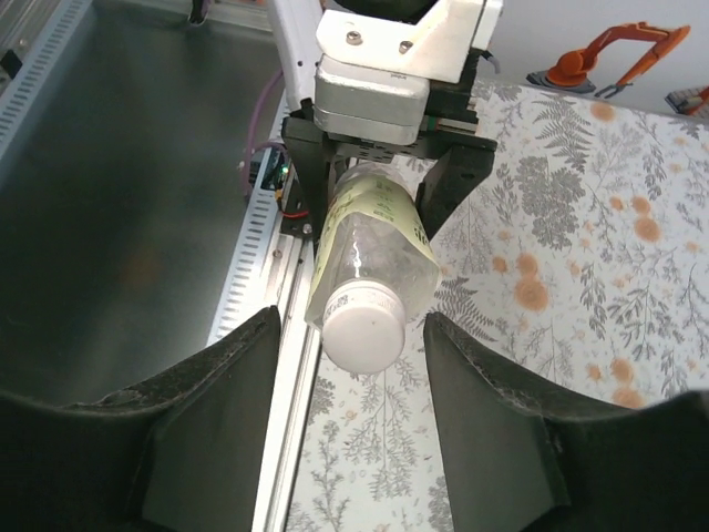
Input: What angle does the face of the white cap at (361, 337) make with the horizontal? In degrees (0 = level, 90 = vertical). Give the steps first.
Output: Normal (right, down, forward): [0.04, 0.39, -0.92]
Up: [0.09, -0.38, -0.92]
Result: 45°
